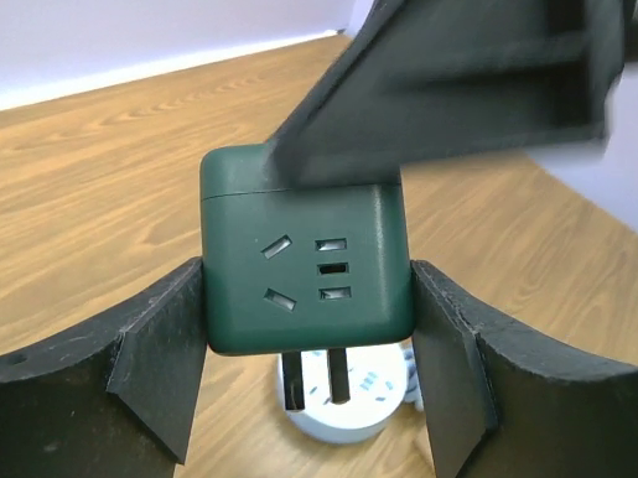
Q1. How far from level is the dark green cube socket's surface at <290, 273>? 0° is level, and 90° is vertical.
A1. 41 deg.

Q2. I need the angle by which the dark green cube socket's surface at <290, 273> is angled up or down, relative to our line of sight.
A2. 1 deg up.

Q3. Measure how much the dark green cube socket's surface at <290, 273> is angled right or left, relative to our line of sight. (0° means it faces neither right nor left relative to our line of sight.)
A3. 6 deg left.

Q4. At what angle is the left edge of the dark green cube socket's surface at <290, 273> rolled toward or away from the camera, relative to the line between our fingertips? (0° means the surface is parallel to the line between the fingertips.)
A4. 1 deg away from the camera.

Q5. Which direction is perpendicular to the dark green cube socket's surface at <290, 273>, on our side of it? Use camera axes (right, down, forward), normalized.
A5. x=-0.05, y=-0.09, z=-1.00

